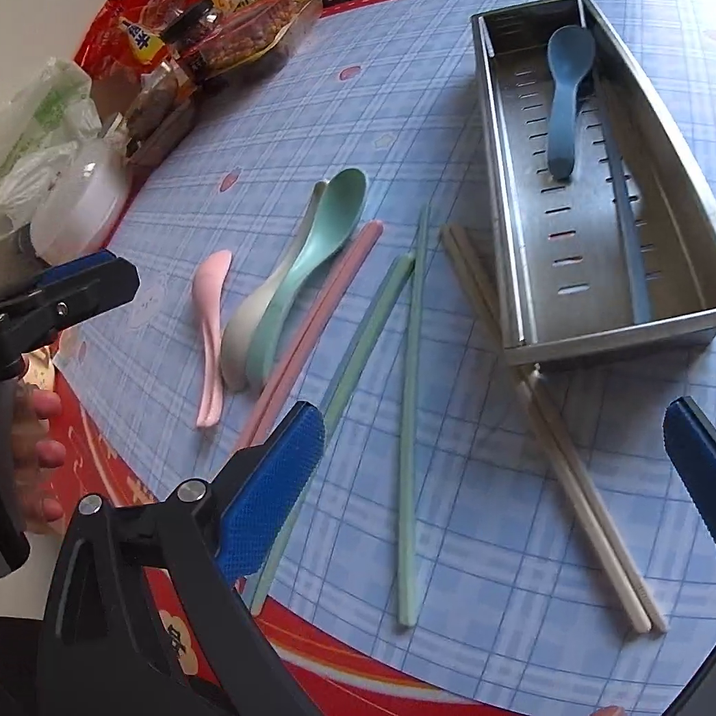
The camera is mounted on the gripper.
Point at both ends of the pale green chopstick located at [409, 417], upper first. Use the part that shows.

[425, 203] and [406, 627]

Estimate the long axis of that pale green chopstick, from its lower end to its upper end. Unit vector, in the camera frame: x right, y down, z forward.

(0.12, -0.94, 0.31)

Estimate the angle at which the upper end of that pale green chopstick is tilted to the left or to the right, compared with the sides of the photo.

To the right by 3 deg

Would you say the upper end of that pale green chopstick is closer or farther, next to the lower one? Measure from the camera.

Farther

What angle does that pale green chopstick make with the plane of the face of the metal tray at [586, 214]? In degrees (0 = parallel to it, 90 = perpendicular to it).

0 deg

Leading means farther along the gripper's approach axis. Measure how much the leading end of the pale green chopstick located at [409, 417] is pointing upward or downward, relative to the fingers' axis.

Upward by 45 deg

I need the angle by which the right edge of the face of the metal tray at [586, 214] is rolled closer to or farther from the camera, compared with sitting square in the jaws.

Closer to the camera by 14 deg

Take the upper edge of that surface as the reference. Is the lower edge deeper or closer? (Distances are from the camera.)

Closer

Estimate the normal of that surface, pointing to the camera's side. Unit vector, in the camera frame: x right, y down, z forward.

(-0.50, -0.33, -0.80)

